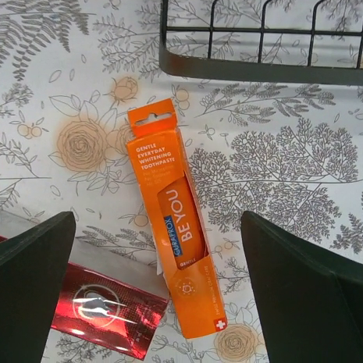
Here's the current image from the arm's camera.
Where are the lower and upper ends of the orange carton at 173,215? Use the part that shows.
204,335 and 144,105
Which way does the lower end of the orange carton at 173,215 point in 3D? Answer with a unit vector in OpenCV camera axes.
[0.24, 0.96, 0.12]
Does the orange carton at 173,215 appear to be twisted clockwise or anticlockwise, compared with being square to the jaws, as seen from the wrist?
anticlockwise
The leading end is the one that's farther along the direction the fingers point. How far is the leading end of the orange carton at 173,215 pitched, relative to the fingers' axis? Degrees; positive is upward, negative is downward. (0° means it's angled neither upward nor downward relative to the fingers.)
46
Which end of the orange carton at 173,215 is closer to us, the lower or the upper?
upper
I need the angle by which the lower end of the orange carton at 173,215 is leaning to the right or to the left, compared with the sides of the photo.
right by 14 deg
